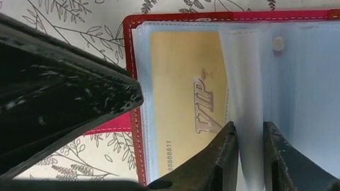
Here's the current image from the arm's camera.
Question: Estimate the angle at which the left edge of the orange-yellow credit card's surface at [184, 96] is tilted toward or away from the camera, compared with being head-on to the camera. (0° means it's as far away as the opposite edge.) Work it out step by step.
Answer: Normal (right, down, forward): [-0.42, 0.22, -0.88]
Result: 23 degrees away from the camera

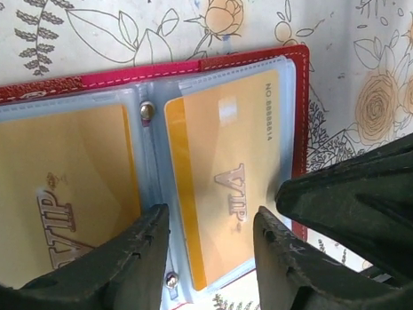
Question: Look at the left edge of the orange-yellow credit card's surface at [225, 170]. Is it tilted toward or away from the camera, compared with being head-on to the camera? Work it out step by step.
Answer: Normal (right, down, forward): [0.55, 0.24, -0.80]
Result: Toward the camera

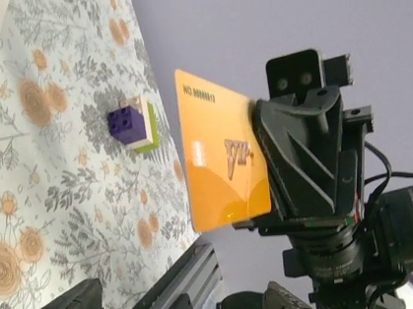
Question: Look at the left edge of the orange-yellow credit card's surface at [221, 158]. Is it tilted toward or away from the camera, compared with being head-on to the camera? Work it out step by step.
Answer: Normal (right, down, forward): [0.86, -0.13, -0.49]
Result: Toward the camera

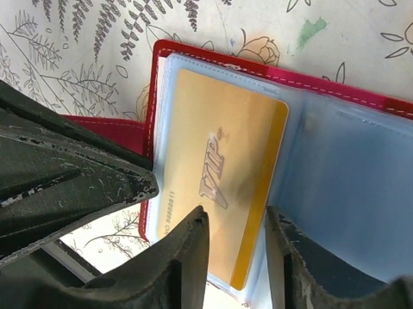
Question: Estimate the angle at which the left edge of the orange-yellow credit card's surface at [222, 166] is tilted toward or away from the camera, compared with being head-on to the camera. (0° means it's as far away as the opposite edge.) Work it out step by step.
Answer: Normal (right, down, forward): [-0.62, 0.19, -0.77]
Result: 37 degrees away from the camera

